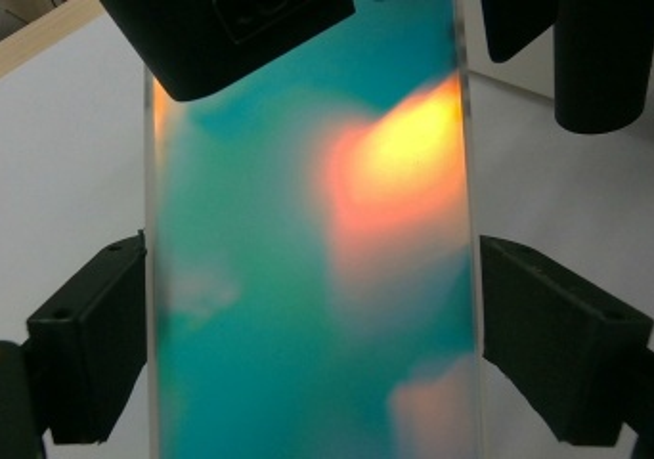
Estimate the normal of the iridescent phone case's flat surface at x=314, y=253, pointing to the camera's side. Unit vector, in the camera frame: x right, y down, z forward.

(0.16, -0.04, -0.99)

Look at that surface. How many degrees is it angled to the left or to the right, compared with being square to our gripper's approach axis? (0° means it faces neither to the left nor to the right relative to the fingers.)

3° right

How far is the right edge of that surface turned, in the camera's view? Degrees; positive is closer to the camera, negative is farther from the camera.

-8

